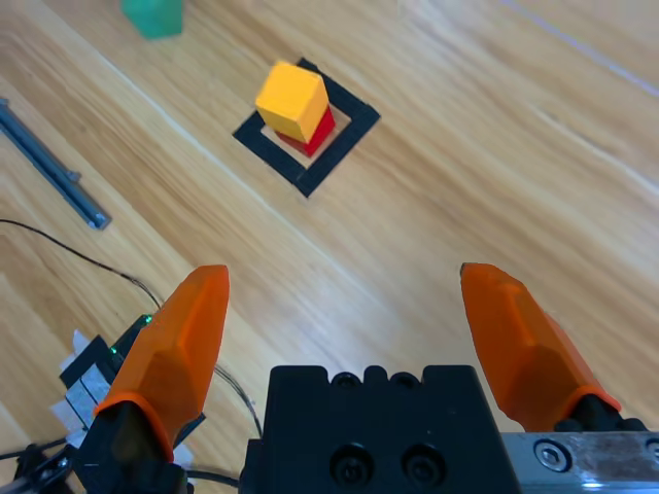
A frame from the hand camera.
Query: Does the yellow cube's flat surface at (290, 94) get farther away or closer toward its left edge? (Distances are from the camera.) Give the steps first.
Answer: Normal (right, down, forward): [-0.17, -0.16, -0.97]
Result: farther away
